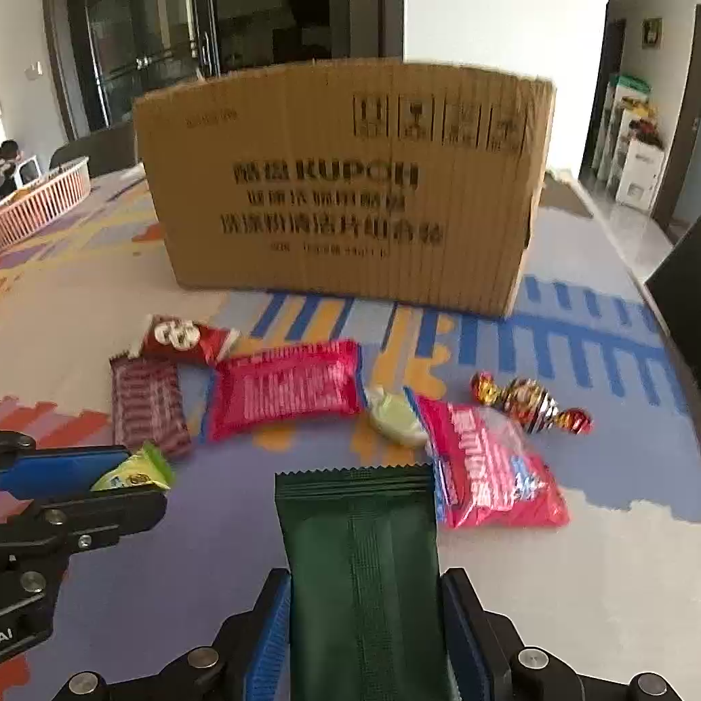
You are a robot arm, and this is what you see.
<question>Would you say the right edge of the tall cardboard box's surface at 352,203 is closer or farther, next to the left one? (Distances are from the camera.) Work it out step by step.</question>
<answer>Normal (right, down, forward): (-0.25, 0.66, -0.71)
Result: closer</answer>
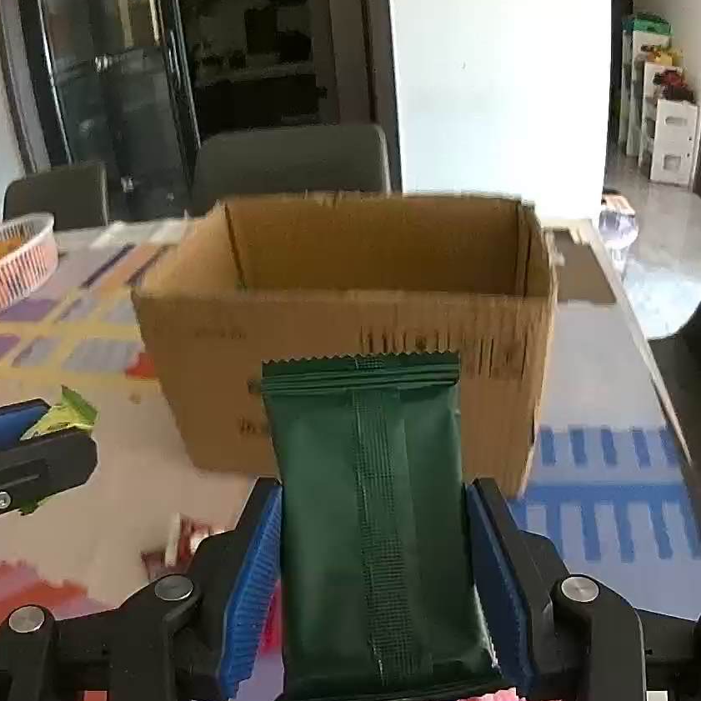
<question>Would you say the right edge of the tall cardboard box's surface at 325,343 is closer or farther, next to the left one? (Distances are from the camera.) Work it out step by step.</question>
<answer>Normal (right, down, forward): (-0.22, 0.60, -0.77)
Result: closer</answer>
